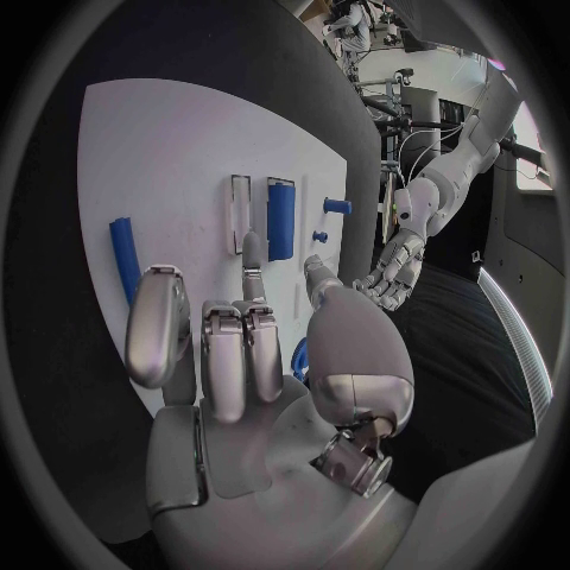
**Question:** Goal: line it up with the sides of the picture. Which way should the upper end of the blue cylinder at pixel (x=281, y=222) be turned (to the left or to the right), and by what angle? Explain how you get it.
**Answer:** Ends: upper (x=282, y=183); lower (x=280, y=261)
Result: turn it 1° to the left

